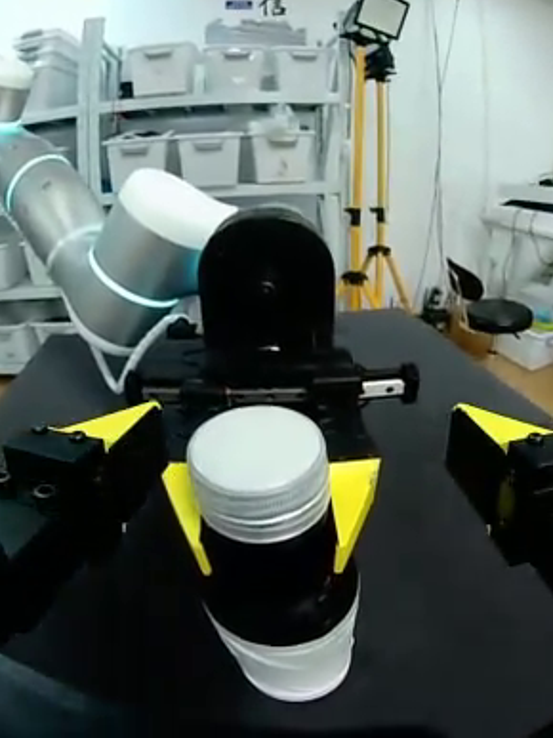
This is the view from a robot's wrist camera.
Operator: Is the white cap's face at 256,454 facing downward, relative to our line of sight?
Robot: no
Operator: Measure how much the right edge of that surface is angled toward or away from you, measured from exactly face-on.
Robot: 4° toward
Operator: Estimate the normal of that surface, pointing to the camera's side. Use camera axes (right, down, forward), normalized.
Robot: (-0.02, -0.84, -0.54)
